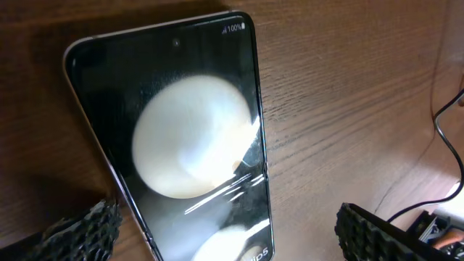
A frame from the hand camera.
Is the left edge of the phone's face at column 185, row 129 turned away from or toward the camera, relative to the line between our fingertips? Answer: Toward the camera
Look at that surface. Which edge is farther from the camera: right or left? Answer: The right edge
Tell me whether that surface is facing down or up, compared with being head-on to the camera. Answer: Down
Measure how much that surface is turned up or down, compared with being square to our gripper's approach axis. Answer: 5 degrees up
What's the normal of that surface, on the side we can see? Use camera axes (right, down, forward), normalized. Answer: [0.55, 0.31, -0.77]
